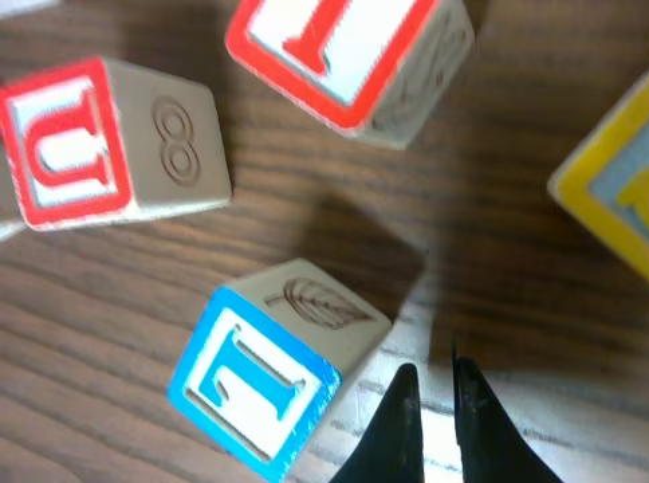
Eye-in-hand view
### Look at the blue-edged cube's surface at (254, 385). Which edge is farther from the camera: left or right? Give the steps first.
Normal (right, down, forward): [-0.44, 0.09, -0.89]
Result: the left edge

